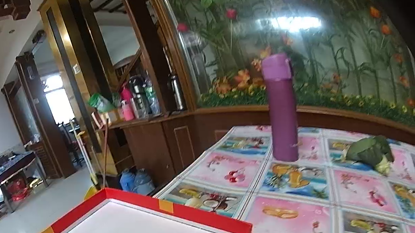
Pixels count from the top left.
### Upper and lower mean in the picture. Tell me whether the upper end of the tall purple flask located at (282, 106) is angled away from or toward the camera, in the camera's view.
Toward.

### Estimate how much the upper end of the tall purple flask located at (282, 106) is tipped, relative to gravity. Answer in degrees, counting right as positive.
-2

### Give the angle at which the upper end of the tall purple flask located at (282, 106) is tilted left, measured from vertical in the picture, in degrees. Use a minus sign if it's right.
6

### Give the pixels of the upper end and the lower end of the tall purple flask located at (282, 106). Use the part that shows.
(273, 53) and (284, 161)

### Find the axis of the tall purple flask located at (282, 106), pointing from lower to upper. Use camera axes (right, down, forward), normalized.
(-0.16, -0.97, -0.19)

